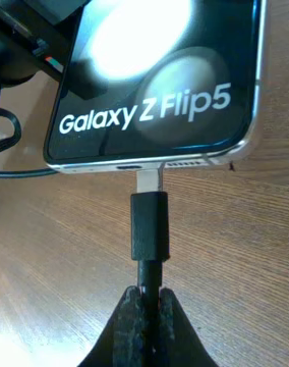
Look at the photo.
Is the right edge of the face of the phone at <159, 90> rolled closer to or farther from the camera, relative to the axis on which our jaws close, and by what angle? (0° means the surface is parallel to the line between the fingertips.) 31 degrees closer
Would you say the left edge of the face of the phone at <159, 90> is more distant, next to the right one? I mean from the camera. yes
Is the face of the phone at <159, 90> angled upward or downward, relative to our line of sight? up
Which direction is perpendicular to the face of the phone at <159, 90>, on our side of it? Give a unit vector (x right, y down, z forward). x=-0.54, y=-0.31, z=-0.78
